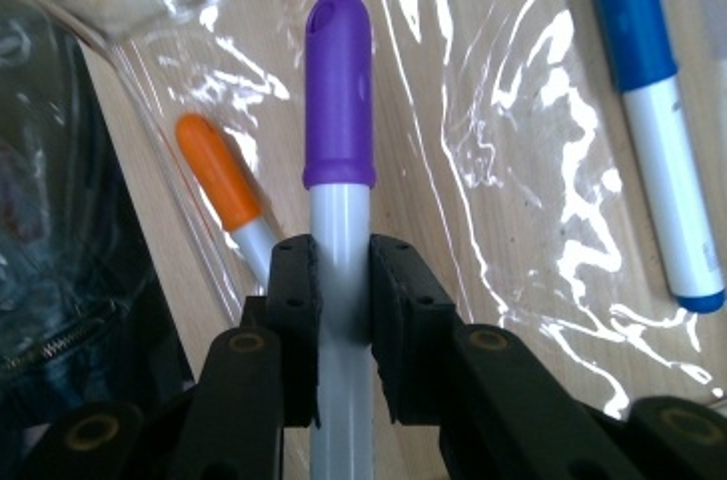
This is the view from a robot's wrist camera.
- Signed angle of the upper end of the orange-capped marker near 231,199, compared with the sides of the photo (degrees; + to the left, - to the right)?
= 29
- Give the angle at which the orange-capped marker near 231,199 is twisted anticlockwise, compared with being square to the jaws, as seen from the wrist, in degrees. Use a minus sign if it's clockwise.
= 29
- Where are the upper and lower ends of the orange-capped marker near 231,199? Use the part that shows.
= 184,114 and 276,280
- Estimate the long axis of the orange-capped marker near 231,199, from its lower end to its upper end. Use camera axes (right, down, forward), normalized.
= [-0.46, -0.88, -0.14]
